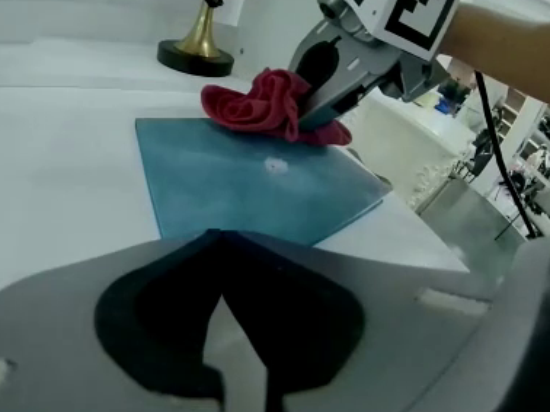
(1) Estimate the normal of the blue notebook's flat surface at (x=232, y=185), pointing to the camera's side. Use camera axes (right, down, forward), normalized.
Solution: [0.42, -0.59, -0.69]
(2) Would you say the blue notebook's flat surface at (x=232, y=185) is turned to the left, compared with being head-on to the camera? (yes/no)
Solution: no
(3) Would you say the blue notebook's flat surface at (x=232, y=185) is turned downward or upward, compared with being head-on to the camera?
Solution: up
